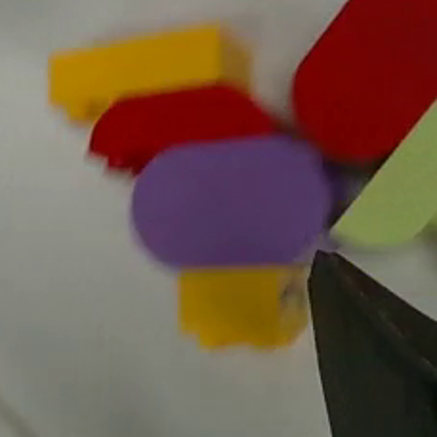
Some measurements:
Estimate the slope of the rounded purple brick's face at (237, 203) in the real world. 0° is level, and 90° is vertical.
1°
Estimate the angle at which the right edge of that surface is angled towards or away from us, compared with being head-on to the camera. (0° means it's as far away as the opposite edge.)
towards by 21°
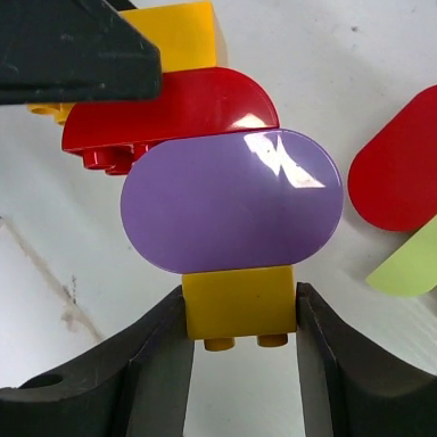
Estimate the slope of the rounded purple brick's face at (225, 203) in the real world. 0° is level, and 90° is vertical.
19°
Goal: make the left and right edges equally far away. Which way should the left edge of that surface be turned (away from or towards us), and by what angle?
turn it towards us by 8°
